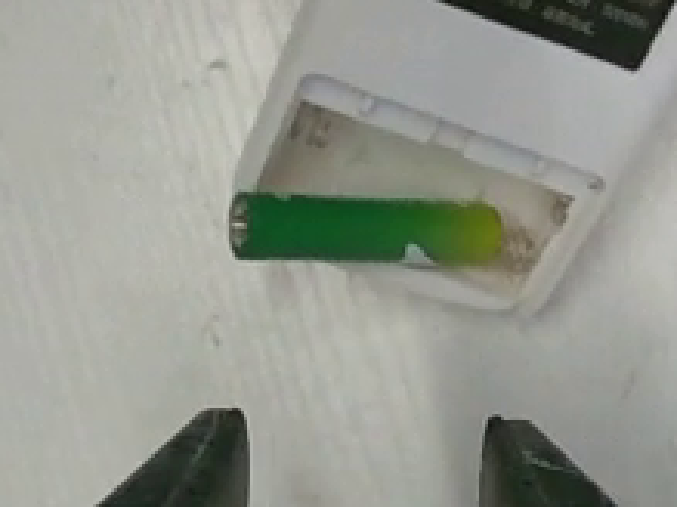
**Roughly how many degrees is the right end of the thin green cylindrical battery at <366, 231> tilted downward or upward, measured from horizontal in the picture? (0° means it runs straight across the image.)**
Downward by 3 degrees.

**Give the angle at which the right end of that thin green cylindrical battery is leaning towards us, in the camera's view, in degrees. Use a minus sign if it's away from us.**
-19

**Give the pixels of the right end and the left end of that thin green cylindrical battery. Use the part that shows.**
<503, 238> and <230, 223>

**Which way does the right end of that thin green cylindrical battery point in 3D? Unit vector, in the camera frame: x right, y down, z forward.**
[0.95, 0.05, 0.29]

